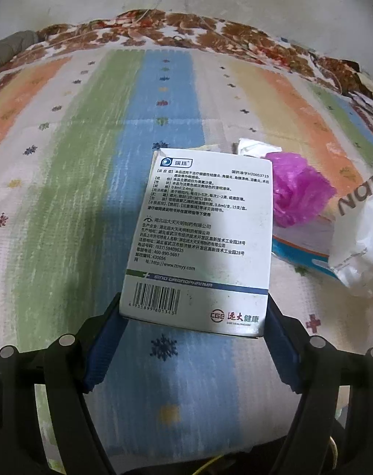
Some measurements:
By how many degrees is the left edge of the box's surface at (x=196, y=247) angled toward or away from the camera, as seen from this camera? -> 2 deg away
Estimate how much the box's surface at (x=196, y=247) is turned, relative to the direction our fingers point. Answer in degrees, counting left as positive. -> 4
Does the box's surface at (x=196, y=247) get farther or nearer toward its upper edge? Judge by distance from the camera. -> Farther
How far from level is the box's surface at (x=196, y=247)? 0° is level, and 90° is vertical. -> 15 deg
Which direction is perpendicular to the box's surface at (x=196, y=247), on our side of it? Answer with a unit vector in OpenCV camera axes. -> (-0.07, -0.32, -0.95)
